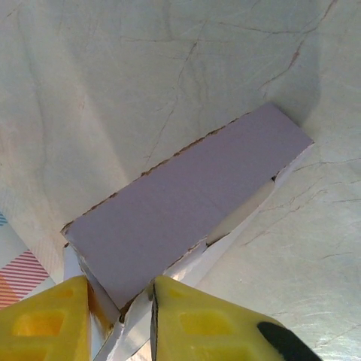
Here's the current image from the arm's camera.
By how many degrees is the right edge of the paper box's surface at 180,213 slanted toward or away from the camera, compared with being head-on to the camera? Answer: Away from the camera by 28 deg
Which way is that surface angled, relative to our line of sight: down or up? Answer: Up
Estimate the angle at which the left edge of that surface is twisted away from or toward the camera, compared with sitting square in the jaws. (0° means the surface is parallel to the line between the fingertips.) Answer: Toward the camera by 15 deg
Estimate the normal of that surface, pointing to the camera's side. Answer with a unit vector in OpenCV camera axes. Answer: [0.41, -0.52, -0.75]
